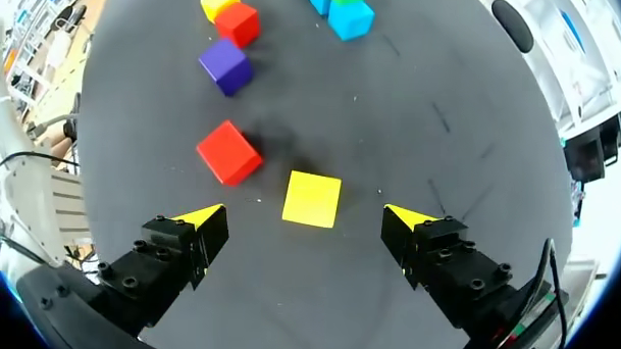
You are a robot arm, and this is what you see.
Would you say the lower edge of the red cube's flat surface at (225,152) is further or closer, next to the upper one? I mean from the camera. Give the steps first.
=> Normal (right, down, forward): [0.06, -0.10, -0.99]
Result: closer
